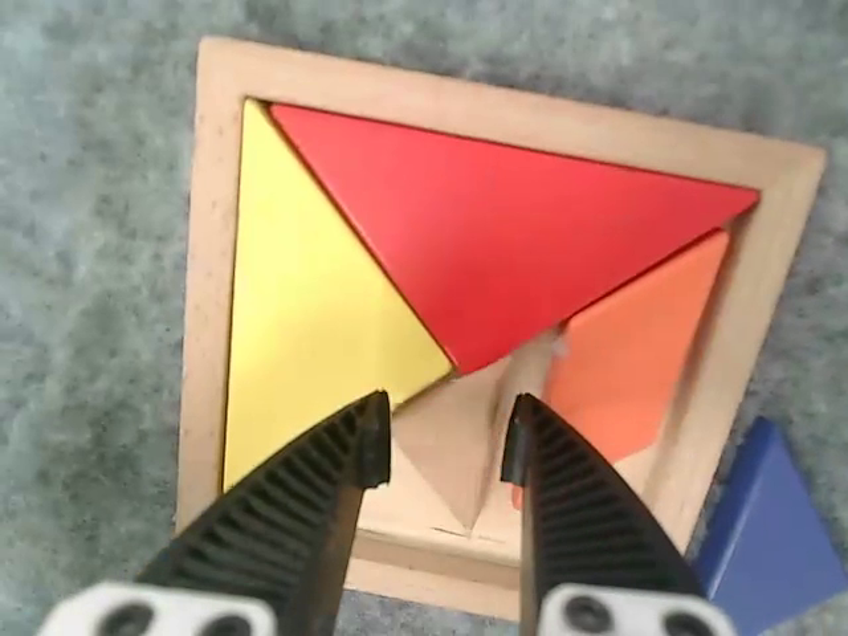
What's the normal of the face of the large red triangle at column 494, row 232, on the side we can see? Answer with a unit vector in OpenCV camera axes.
[-0.14, 0.28, -0.95]
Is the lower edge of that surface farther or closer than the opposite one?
farther
